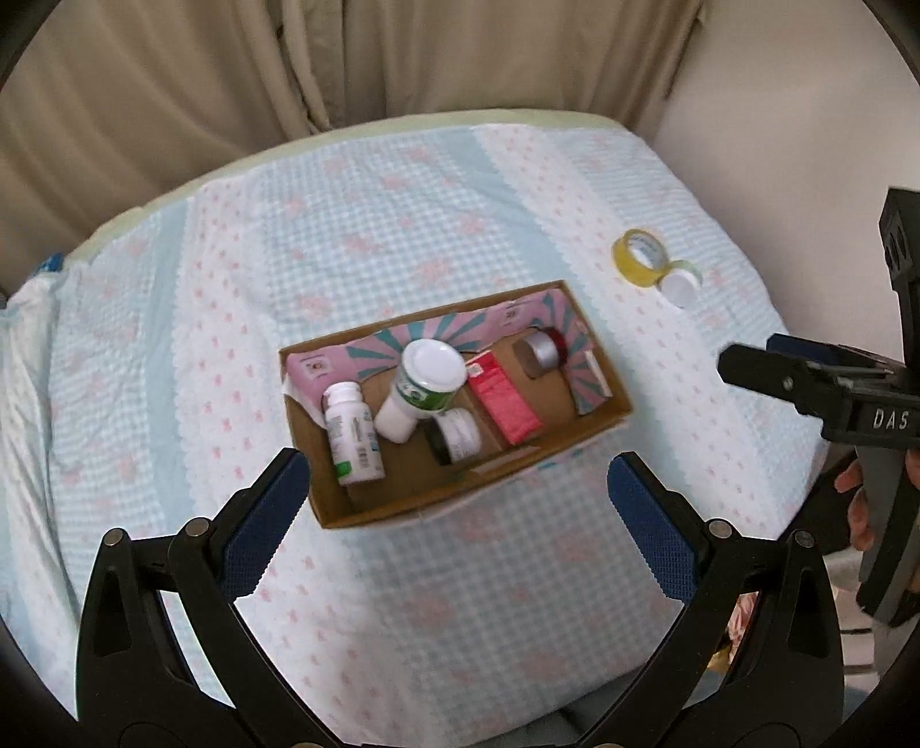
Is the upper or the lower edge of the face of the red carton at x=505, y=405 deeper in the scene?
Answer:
the upper edge
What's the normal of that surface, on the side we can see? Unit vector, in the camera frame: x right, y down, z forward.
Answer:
(0.04, -0.30, -0.95)
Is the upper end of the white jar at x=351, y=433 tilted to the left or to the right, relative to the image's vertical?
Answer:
to the left
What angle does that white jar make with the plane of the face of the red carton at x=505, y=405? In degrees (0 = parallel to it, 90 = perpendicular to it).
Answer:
5°
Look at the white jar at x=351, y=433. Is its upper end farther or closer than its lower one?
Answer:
farther
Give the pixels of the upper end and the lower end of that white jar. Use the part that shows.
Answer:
x=340, y=382 and x=363, y=482
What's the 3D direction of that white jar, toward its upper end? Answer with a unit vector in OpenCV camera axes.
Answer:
(-0.31, -0.89, 0.35)
